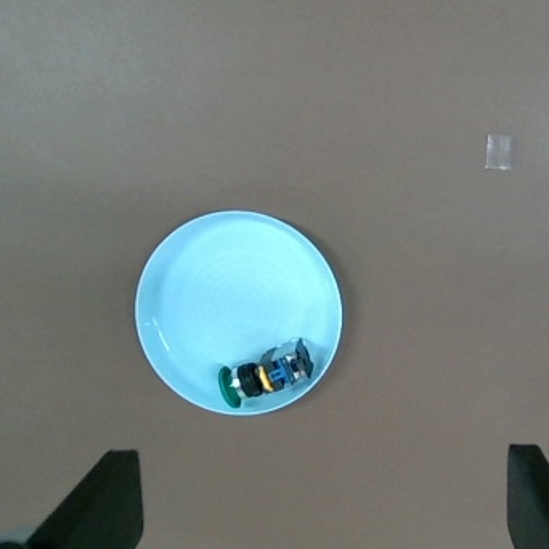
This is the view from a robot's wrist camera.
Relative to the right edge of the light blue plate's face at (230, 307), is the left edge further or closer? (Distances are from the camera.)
Further.
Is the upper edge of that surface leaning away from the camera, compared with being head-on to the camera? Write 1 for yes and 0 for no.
0
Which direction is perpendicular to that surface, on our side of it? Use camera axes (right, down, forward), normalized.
(-0.18, 0.17, -0.97)
